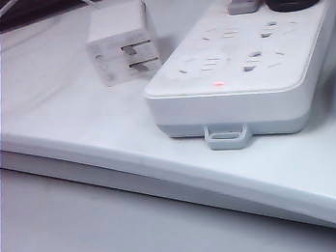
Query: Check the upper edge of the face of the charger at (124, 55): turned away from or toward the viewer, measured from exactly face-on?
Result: toward
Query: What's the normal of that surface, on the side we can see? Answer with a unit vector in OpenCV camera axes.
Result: [-0.03, 0.46, -0.89]
